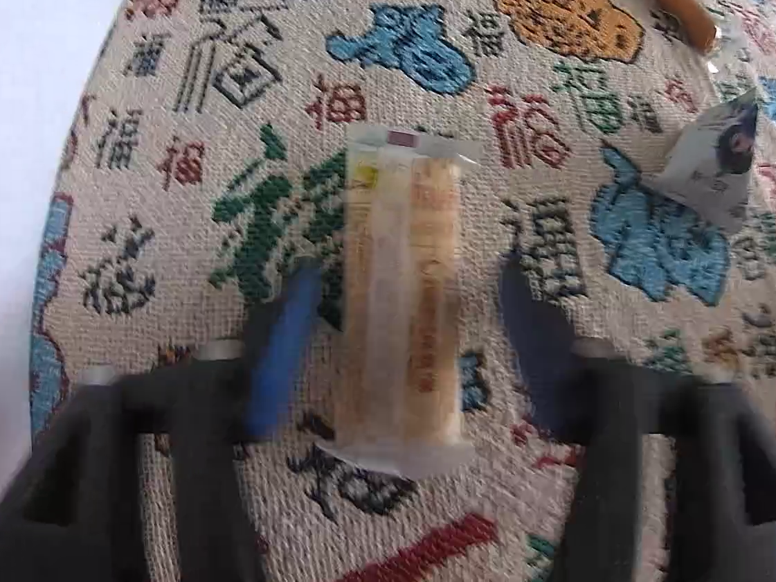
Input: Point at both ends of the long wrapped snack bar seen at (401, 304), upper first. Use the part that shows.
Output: (406, 125) and (397, 479)
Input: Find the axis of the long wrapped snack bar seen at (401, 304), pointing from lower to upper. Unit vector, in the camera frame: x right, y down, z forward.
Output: x=0.04, y=-0.98, z=0.17
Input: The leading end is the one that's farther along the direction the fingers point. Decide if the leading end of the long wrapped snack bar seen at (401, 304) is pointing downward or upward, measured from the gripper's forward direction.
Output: Up.
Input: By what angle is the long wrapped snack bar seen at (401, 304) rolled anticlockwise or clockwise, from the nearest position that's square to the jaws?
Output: 2° clockwise.
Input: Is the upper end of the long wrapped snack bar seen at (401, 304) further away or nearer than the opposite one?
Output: Further away.
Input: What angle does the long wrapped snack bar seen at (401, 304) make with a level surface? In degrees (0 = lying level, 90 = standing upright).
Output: 2°.
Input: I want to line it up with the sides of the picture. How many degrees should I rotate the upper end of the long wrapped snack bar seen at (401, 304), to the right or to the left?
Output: Turn it 1° left.
